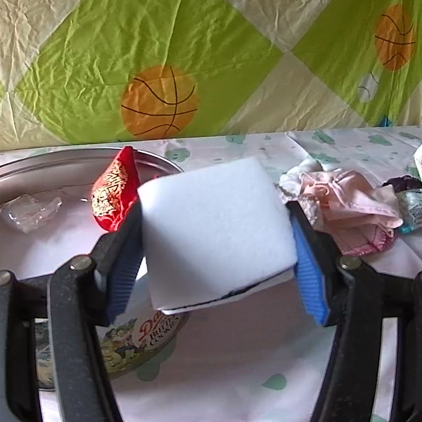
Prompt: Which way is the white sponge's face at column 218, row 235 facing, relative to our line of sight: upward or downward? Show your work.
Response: Normal (right, down, forward): [-0.02, -0.45, -0.90]
Result: upward

